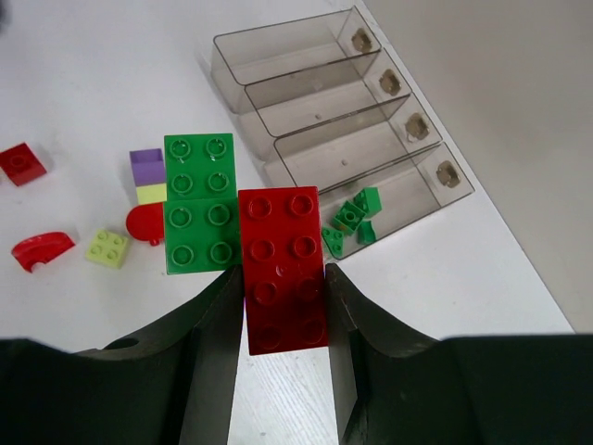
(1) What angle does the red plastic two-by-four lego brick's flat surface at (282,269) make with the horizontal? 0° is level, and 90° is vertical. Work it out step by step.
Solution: Normal (right, down, forward): (0.12, -0.13, -0.98)
Up: (0.28, -0.33, -0.90)
Result: 16 degrees
